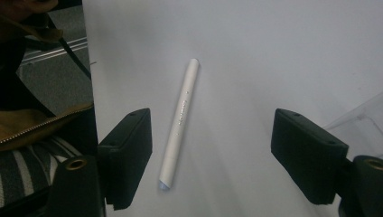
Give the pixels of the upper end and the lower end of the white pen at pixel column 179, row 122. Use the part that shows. column 194, row 59 and column 163, row 189
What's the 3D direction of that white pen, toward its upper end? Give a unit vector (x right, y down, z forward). [0.20, -0.90, 0.39]
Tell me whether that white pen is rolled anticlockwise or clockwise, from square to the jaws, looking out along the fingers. clockwise
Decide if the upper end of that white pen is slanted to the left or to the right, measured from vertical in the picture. right
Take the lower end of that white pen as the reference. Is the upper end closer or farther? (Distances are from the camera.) farther
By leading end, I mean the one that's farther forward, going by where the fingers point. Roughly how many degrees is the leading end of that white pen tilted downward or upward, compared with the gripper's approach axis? up by 49°
